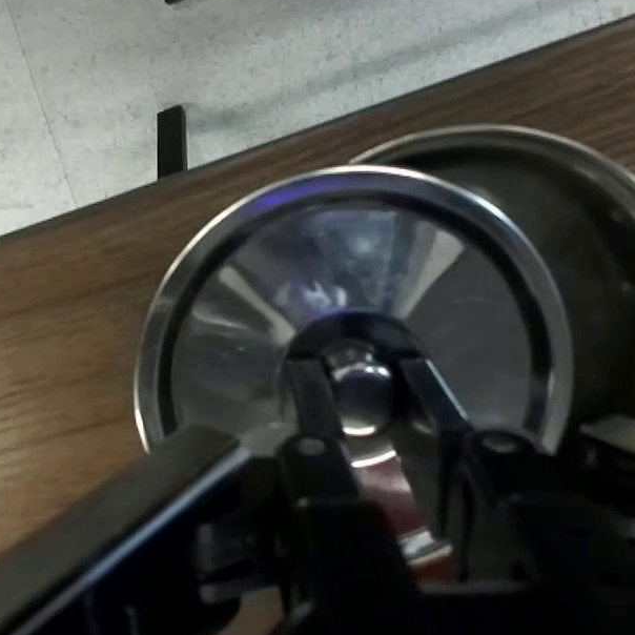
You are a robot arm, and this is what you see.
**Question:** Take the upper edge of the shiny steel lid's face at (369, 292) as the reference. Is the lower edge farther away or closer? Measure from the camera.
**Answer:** farther away

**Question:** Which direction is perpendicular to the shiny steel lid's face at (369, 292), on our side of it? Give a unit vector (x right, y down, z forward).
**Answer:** x=-0.03, y=0.22, z=-0.97

